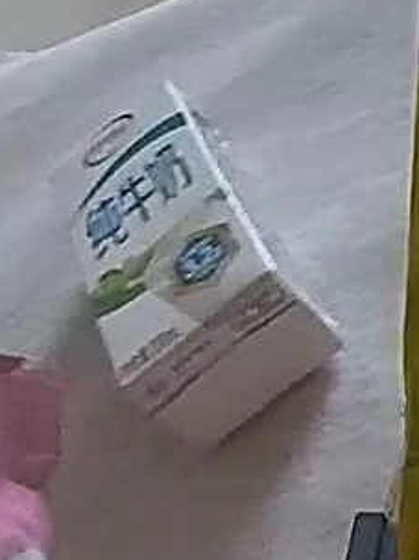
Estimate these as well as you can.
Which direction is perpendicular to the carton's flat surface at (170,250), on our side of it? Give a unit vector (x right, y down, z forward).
x=-0.57, y=-0.53, z=-0.63
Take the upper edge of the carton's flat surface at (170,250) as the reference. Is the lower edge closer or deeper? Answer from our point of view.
closer
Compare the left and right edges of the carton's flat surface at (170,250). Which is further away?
the left edge
